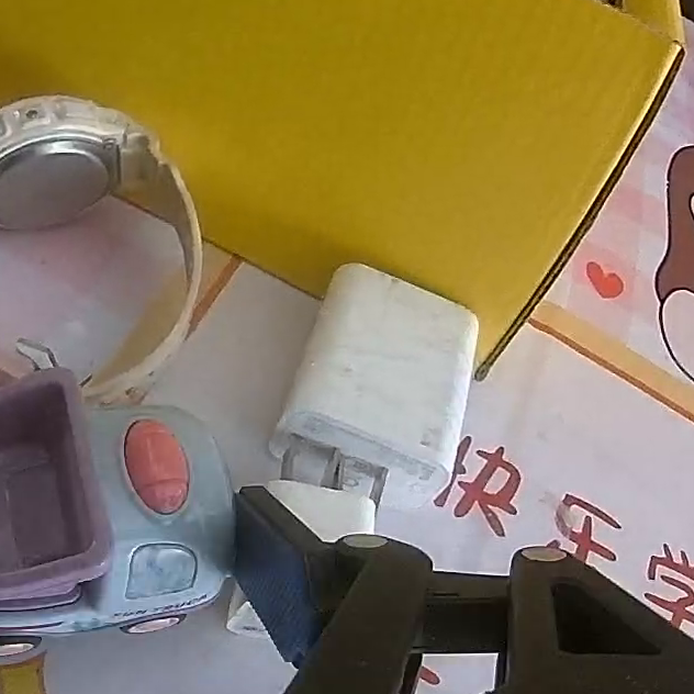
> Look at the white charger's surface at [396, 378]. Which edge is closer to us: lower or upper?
lower
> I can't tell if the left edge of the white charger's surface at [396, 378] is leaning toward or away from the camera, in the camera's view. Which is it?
toward
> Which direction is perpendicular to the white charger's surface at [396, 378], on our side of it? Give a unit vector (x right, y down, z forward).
[0.33, -0.53, -0.78]
